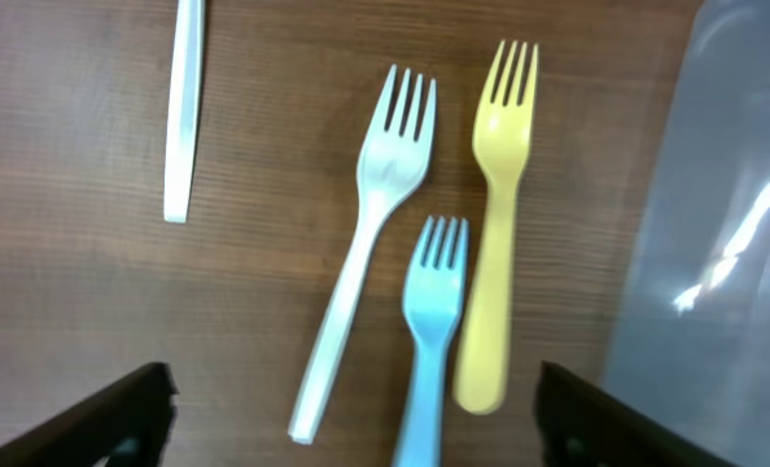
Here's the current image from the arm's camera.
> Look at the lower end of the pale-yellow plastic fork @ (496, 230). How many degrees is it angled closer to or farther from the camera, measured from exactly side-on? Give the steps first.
Ends: lower (479, 414); upper (511, 41)
Axis, upper to lower (right, down, forward): [-0.06, 0.99, 0.09]
Result: 4° farther from the camera
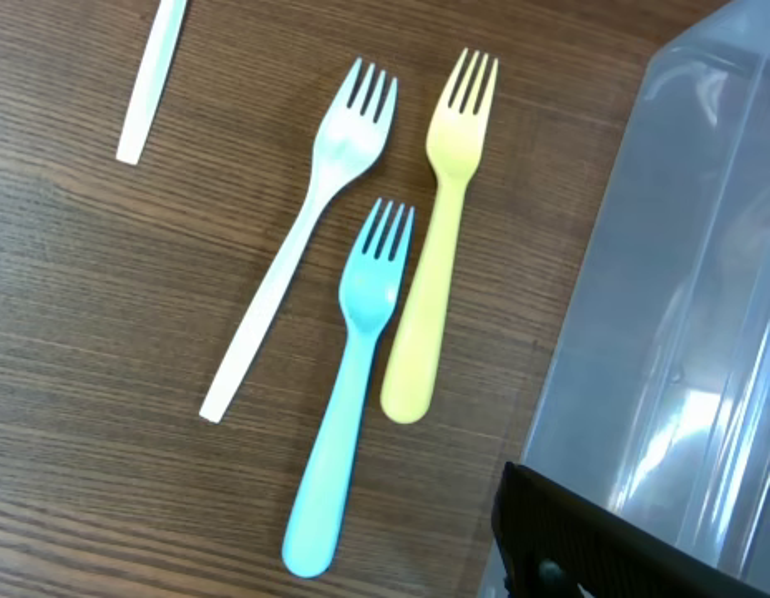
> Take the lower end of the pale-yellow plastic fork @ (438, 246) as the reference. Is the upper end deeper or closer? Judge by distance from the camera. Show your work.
Ends: upper (474, 50); lower (403, 423)
Axis, lower to upper (right, down, forward): [0.19, -0.98, 0.10]
Result: deeper
